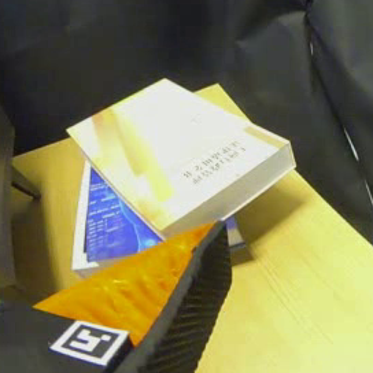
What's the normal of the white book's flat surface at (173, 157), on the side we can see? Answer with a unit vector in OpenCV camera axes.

(-0.32, -0.61, -0.73)

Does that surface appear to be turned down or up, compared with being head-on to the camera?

Up.

